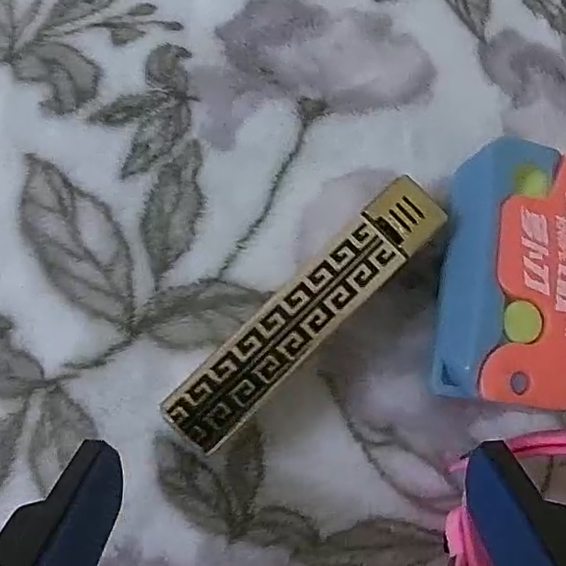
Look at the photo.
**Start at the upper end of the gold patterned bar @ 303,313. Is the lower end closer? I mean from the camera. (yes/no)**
Yes

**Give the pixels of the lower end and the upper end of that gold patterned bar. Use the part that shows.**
182,437 and 423,190

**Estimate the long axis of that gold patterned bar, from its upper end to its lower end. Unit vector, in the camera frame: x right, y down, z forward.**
x=-0.69, y=0.69, z=-0.21

